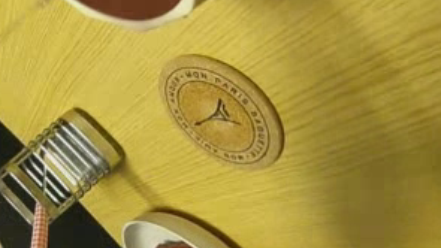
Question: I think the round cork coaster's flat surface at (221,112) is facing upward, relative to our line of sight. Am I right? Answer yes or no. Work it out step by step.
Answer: Normal (right, down, forward): [-0.58, 0.56, -0.59]
Result: No

